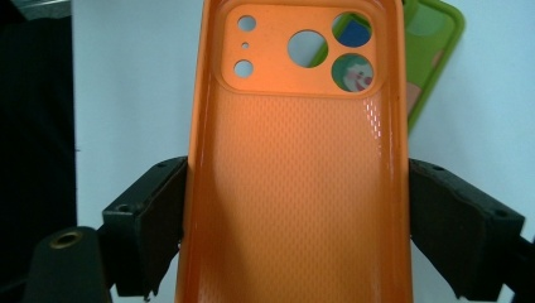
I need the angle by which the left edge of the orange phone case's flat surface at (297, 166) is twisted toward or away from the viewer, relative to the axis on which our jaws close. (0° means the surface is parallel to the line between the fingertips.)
away by 1 degree
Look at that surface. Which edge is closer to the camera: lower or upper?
lower
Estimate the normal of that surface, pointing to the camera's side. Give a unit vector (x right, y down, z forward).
(0.00, -0.22, -0.98)
